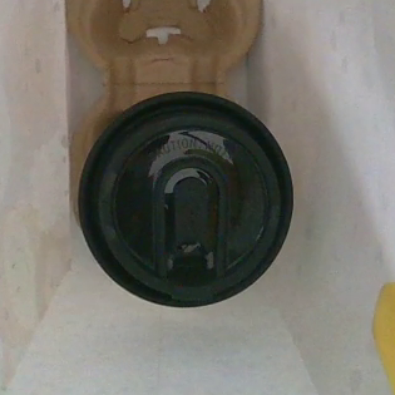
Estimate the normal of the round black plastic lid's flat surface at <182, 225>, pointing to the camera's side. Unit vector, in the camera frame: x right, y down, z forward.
(0.08, 0.16, -0.98)
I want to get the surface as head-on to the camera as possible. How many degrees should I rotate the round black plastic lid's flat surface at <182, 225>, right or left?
Turn it 3 deg left
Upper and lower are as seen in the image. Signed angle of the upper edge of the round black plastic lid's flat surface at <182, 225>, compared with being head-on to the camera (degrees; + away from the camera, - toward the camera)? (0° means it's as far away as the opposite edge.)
-13
